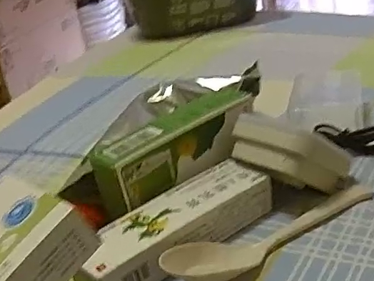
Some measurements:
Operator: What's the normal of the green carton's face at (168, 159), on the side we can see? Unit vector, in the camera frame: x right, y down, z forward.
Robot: (0.63, 0.18, -0.76)
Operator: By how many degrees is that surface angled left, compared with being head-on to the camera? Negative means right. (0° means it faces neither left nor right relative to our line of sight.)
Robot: -38
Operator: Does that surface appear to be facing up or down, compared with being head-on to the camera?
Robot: Down
